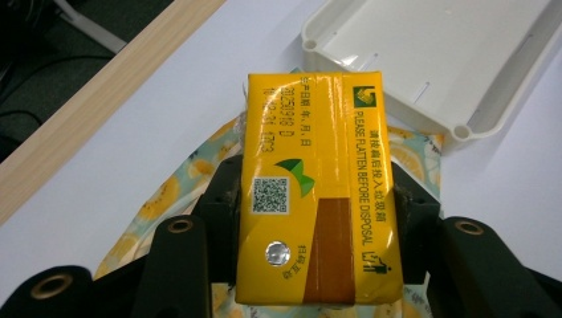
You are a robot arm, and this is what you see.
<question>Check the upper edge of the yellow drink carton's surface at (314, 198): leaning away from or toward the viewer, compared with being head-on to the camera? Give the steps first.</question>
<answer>Normal (right, down, forward): (-0.04, -0.35, -0.94)
Result: away</answer>
